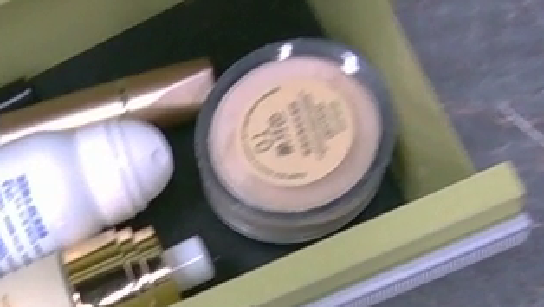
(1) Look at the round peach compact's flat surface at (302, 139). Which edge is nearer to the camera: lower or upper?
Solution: the lower edge
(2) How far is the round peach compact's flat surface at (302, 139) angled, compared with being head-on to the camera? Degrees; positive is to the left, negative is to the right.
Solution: -3
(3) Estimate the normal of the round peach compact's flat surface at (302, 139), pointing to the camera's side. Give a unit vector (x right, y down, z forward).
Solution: (0.02, -0.41, -0.91)
